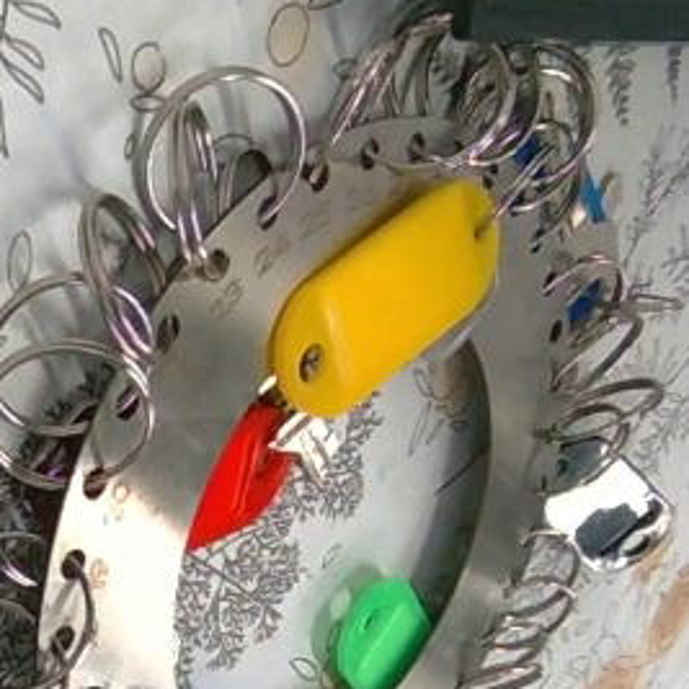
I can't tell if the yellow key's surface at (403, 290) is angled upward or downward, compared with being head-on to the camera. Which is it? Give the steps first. Normal (right, down, forward): x=0.76, y=0.14, z=-0.63
Result: Downward.
